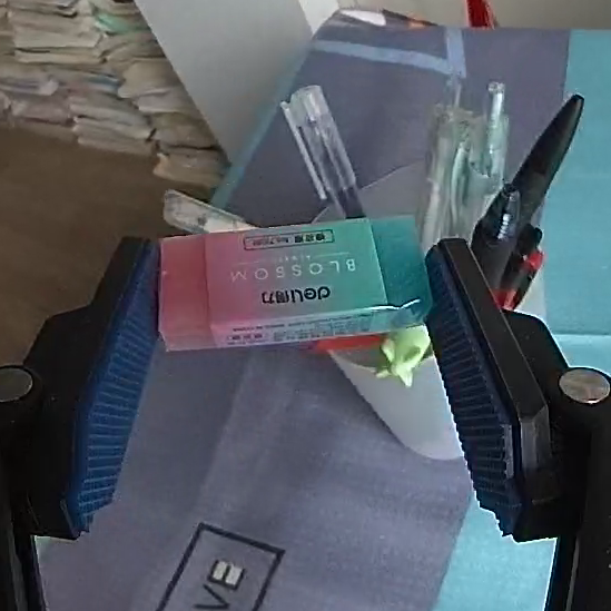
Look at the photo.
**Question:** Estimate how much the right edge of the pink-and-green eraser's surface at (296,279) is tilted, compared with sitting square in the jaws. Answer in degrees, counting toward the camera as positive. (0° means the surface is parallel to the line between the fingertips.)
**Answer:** 3

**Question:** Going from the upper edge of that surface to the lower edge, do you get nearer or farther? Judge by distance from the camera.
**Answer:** nearer

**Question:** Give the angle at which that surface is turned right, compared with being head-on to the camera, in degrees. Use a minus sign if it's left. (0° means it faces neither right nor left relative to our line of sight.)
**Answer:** -3

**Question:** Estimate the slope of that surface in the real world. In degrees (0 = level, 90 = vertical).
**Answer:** 18°

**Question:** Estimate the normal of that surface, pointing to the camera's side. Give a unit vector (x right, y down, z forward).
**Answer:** [-0.03, -0.45, -0.89]

